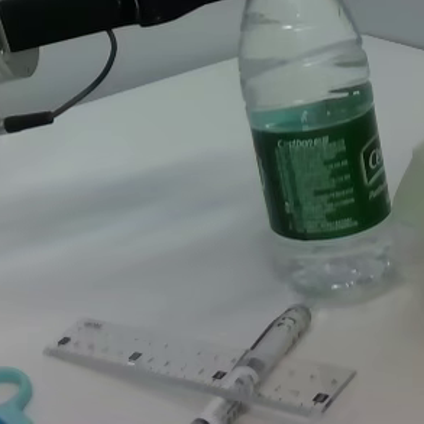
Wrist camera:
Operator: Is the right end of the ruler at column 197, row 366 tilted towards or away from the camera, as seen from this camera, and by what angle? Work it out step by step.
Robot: Ends: right column 351, row 400; left column 48, row 334
Axis, left to right (right, down, forward): x=0.80, y=0.06, z=-0.59
Result: 37 degrees towards the camera.
